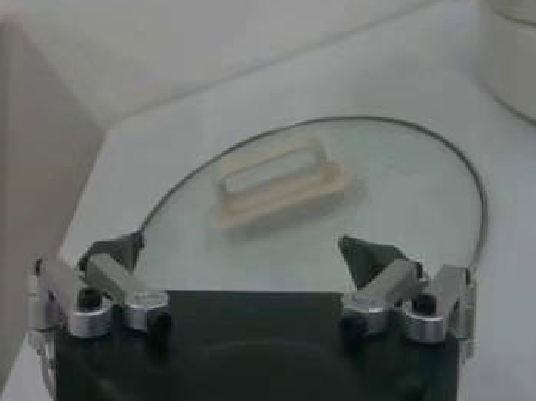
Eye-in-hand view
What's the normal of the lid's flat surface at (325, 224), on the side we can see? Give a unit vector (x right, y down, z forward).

[-0.31, -0.73, -0.61]

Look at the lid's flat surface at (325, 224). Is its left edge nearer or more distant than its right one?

more distant

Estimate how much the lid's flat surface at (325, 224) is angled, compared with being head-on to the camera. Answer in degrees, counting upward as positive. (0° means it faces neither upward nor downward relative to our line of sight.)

46

